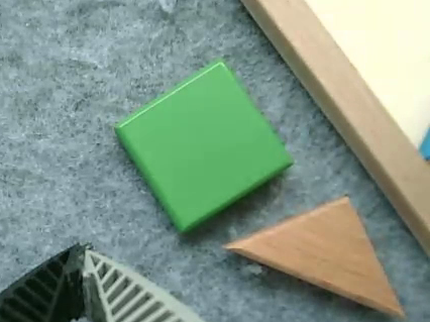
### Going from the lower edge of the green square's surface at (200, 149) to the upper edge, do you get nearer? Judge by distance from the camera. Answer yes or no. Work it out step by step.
Normal (right, down, forward): [0.15, -0.15, -0.98]
Result: No.

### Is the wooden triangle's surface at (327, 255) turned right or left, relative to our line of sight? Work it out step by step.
Normal (right, down, forward): [0.18, -0.16, -0.97]
Result: Right.

